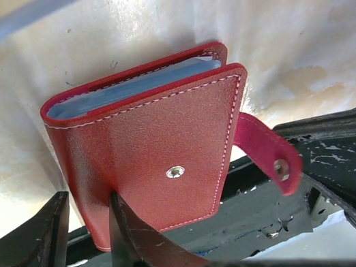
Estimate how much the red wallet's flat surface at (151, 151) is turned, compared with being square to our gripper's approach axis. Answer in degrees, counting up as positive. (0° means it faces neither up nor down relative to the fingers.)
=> 4
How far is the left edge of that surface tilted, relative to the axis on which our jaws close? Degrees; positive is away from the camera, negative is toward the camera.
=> -11
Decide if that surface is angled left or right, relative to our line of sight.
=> Right
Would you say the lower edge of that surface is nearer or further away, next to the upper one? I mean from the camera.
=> Further away
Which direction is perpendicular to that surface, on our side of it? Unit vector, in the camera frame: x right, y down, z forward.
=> x=0.39, y=0.63, z=-0.67
